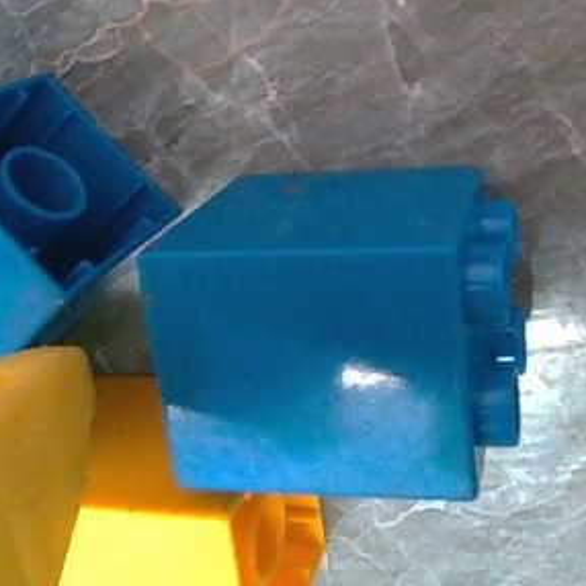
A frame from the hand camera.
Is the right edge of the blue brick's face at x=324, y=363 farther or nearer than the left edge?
nearer

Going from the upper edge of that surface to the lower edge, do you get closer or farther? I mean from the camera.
farther

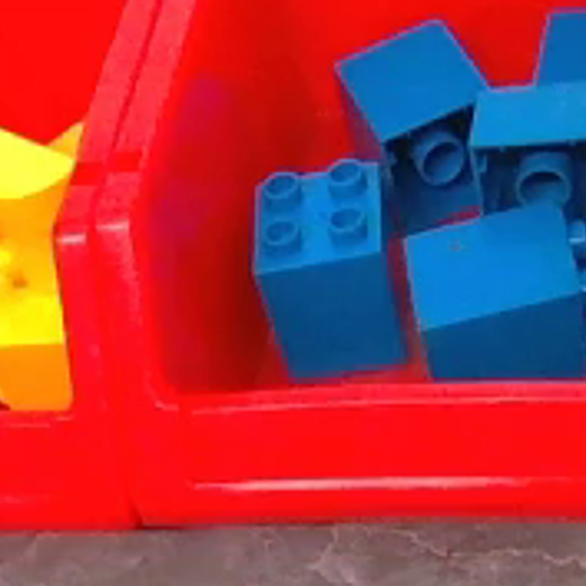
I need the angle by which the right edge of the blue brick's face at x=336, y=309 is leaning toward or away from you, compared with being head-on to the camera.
5 degrees toward

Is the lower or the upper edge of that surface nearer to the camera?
upper

